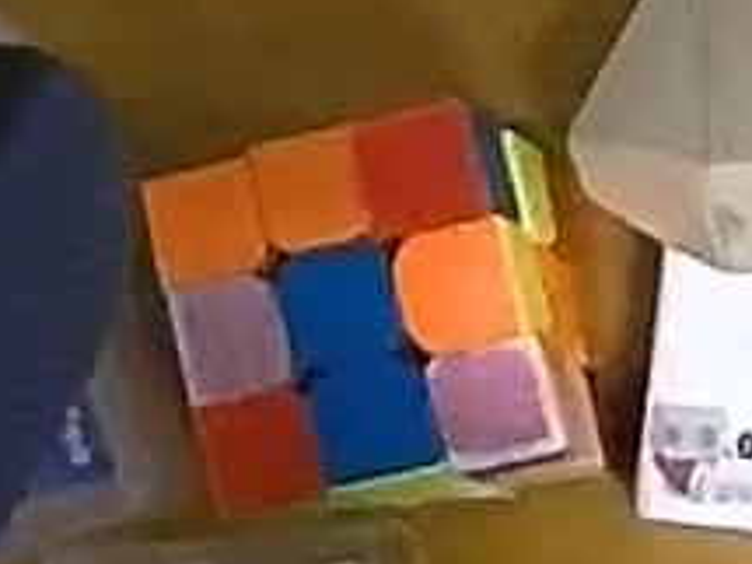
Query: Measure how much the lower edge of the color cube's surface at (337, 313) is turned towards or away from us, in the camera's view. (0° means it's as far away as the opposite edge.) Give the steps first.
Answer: Normal (right, down, forward): [-0.31, -0.11, -0.94]
Result: towards us by 6 degrees
